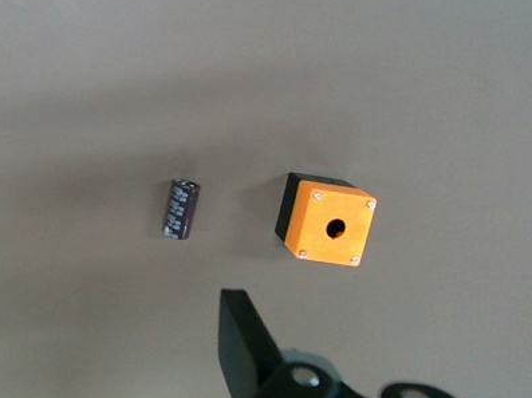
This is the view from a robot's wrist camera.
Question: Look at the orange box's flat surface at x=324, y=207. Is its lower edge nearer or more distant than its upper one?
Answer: More distant

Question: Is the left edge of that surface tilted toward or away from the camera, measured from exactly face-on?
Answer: Toward

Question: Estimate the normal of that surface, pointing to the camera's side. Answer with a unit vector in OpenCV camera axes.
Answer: [0.33, 0.31, -0.89]

